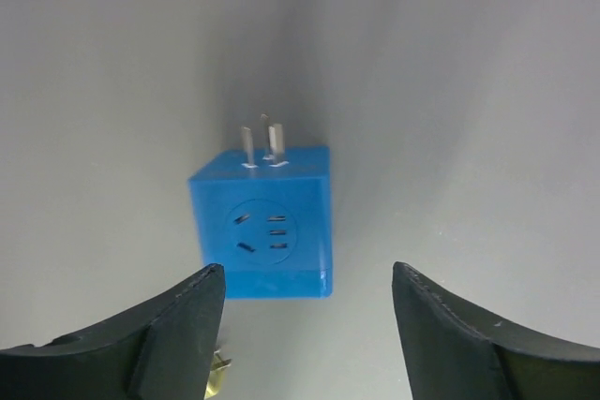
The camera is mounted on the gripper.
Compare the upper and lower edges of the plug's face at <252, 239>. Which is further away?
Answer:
The lower edge
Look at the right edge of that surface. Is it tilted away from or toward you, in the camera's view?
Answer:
Toward me
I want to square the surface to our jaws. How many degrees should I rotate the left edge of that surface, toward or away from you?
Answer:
Turn it 3 degrees toward me
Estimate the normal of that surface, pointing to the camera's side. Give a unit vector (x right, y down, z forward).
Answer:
[-0.08, 0.33, -0.94]
